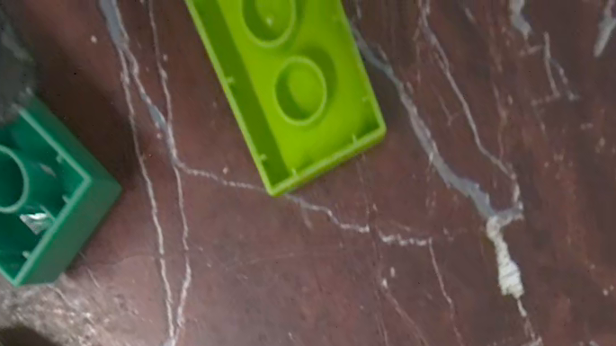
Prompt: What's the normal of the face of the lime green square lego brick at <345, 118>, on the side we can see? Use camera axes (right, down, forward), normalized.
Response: x=-0.12, y=-0.14, z=-0.98

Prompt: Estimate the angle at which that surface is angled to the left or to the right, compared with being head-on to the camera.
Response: 4 degrees left

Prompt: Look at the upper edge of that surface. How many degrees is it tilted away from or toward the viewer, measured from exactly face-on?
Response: 12 degrees away

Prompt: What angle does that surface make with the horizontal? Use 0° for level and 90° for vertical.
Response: 2 degrees

